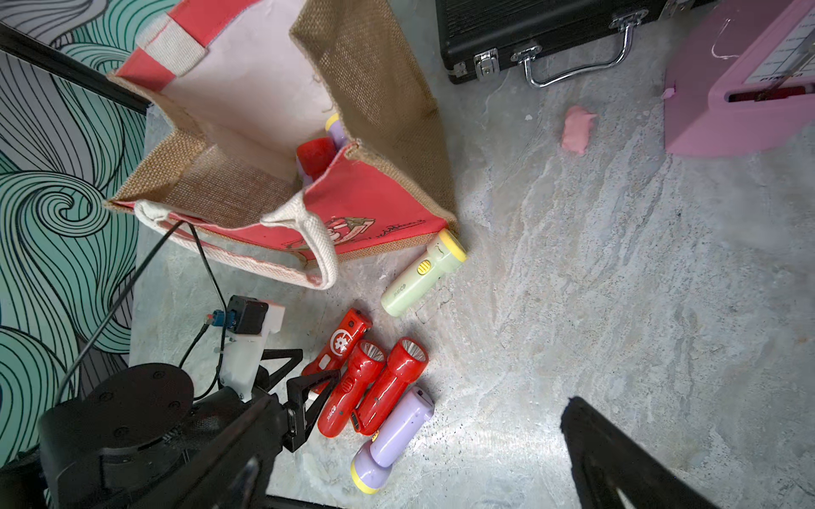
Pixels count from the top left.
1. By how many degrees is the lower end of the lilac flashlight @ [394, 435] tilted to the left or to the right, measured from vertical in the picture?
Left by 36°.
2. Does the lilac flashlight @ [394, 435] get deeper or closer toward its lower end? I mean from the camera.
Deeper.
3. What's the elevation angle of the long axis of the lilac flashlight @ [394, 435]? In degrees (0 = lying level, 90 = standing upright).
2°.
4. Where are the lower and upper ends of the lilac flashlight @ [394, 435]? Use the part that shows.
[357, 486] and [426, 392]
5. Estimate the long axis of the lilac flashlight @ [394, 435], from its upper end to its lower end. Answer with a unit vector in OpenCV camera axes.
[-0.60, 0.79, 0.08]
